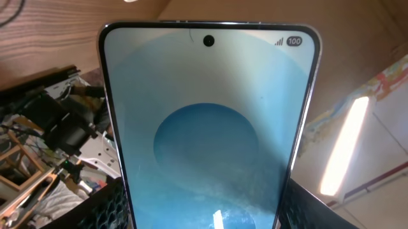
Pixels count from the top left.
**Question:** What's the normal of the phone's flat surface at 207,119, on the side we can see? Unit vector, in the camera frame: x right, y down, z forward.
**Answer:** (-0.02, 0.40, -0.92)

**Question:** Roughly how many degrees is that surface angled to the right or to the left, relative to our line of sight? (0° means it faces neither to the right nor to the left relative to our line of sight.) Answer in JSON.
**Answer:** {"direction": "none", "degrees": 0}

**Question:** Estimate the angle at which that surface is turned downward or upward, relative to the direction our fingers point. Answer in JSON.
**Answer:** {"direction": "up", "degrees": 2}

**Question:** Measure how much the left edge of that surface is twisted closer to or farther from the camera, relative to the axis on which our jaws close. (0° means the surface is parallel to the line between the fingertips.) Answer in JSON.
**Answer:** {"direction": "farther", "degrees": 1}

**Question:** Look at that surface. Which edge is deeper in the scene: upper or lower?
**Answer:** the lower edge

